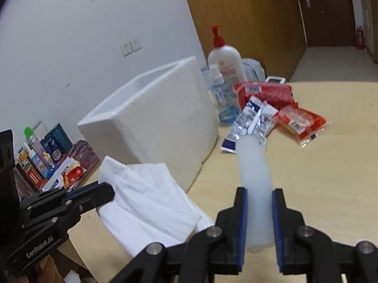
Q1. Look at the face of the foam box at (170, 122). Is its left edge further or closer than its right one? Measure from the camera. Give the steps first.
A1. Normal (right, down, forward): x=0.75, y=0.03, z=-0.66
Result: closer

